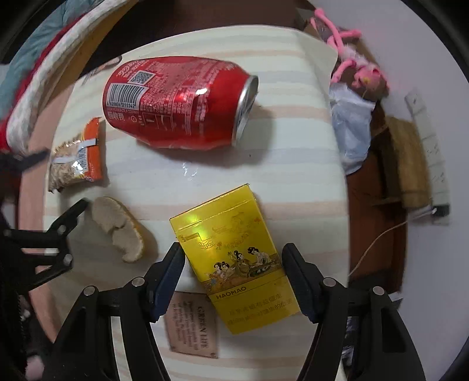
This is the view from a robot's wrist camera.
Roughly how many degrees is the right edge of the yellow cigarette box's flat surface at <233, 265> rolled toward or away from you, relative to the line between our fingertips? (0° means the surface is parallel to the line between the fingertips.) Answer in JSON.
{"direction": "toward", "degrees": 1}
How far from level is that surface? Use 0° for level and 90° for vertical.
7 degrees
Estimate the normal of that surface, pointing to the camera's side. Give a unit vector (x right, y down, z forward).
[-0.01, -0.06, -1.00]
